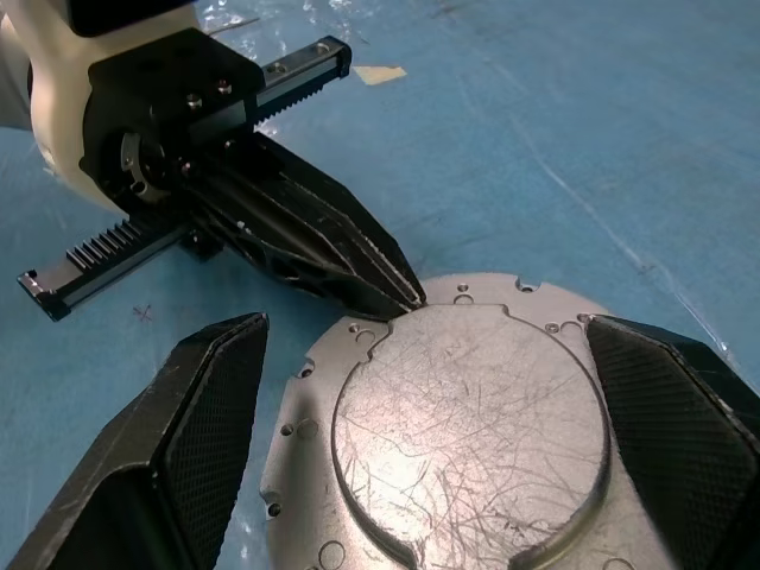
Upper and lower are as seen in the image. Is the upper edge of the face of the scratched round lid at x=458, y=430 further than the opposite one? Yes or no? Yes
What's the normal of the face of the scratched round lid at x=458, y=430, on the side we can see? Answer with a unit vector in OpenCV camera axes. (-0.16, -0.69, -0.71)
